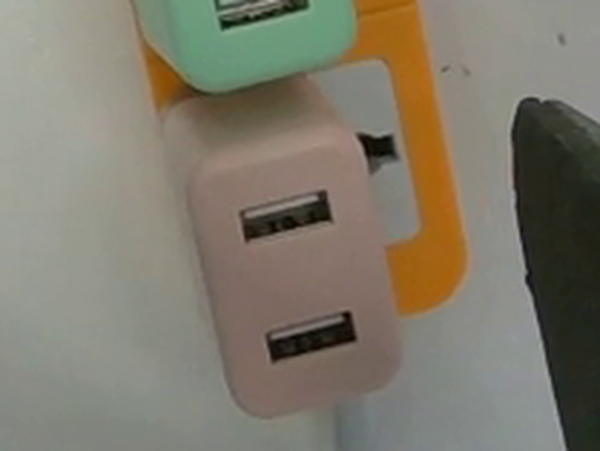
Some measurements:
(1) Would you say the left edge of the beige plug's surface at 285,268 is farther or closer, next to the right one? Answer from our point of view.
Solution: Closer.
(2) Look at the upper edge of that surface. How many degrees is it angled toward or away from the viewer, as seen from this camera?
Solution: Toward by 19 deg.
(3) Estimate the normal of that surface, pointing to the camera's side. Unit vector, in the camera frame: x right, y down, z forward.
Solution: [0.18, 0.29, -0.94]
